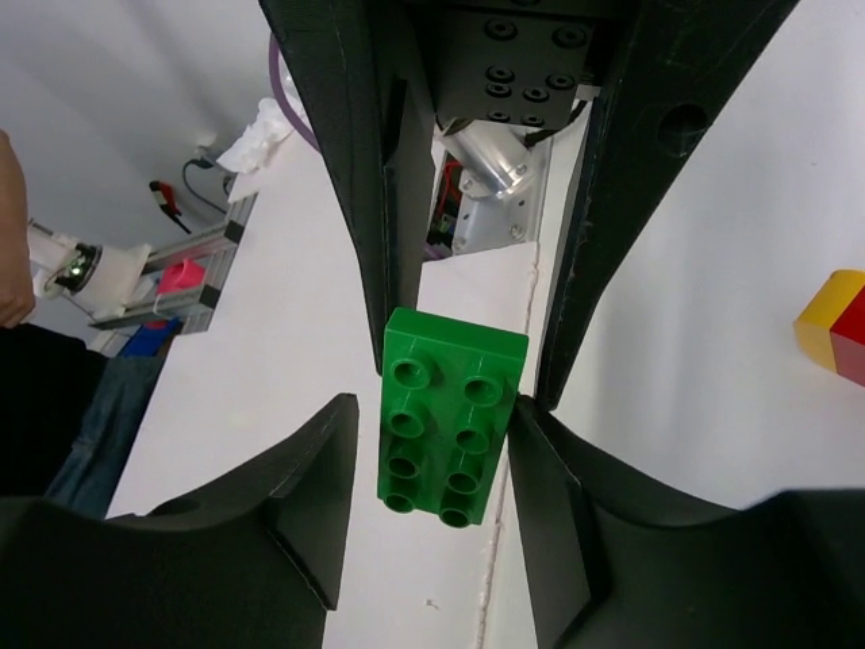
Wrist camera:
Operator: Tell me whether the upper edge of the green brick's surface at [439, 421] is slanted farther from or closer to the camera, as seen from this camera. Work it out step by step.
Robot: Normal (right, down, forward): (-0.18, 0.54, -0.82)
Result: closer
